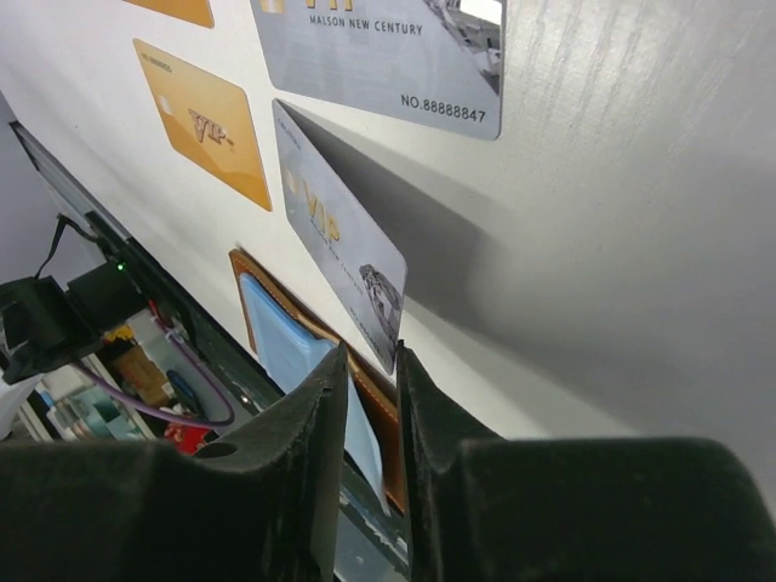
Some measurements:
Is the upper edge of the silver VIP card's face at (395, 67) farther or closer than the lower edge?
Closer
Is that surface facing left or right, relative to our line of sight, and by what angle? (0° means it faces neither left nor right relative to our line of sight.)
44 degrees left
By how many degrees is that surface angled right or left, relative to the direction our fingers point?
43 degrees left
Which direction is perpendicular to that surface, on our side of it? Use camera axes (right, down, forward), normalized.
[-0.69, 0.53, -0.50]
